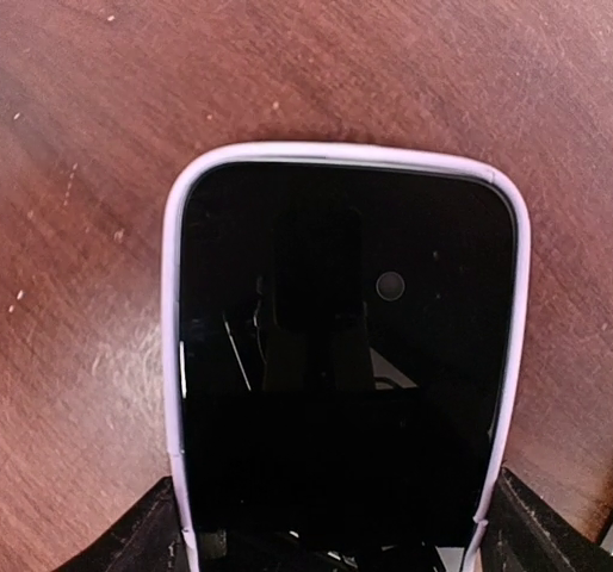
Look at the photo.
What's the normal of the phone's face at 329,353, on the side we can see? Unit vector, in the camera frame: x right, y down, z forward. (-0.03, 0.03, -1.00)
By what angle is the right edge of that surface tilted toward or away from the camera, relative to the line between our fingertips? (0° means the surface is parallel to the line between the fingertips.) Away by 2 degrees.
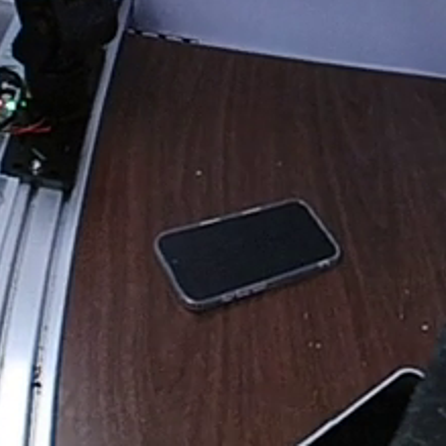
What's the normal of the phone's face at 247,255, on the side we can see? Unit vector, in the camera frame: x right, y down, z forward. (0.11, -0.65, -0.76)
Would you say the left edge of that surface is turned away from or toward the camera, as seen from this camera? Toward.
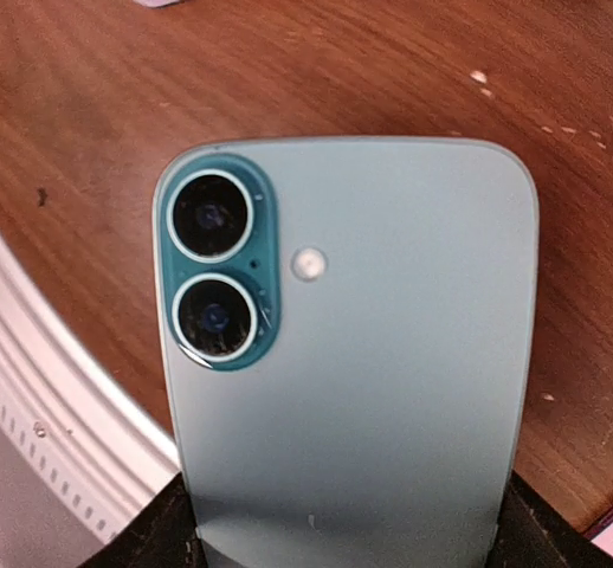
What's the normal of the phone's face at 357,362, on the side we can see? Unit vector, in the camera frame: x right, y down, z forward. (-0.11, 0.14, -0.98)
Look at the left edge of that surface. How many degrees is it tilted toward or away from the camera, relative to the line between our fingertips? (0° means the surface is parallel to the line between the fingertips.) Away by 1 degree.
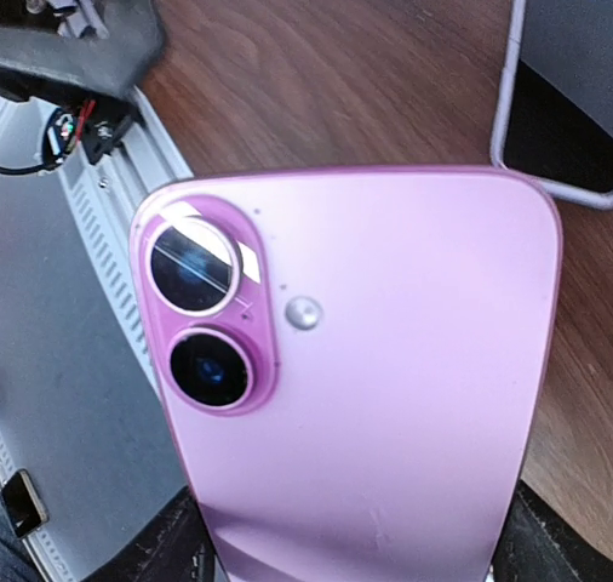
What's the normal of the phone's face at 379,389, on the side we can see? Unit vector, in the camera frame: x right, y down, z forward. (-0.14, 0.28, -0.95)
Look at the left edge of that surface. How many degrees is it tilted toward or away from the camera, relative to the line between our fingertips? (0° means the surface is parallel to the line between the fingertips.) Away by 2 degrees.
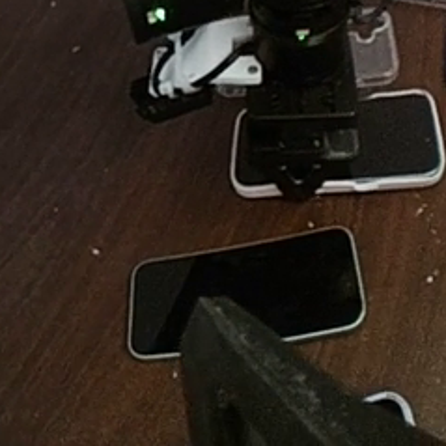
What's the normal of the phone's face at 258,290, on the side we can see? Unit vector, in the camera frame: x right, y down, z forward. (-0.15, -0.51, -0.85)
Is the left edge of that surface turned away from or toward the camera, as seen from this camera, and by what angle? Away by 6 degrees.
